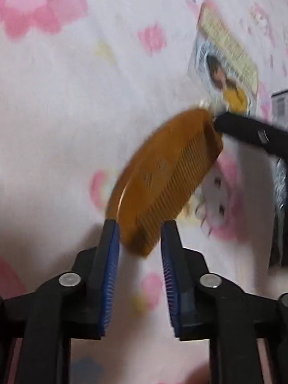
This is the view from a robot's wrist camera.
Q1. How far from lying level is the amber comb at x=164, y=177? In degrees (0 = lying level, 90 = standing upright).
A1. 3 degrees

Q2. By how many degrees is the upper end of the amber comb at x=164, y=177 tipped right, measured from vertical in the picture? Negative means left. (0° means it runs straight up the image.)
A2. 36

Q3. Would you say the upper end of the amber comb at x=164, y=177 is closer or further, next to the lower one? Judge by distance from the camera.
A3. further

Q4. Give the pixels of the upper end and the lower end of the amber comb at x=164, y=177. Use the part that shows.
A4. x=210, y=112 and x=117, y=241

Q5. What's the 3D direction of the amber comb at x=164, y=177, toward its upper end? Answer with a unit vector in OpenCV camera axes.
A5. x=0.53, y=-0.70, z=0.49

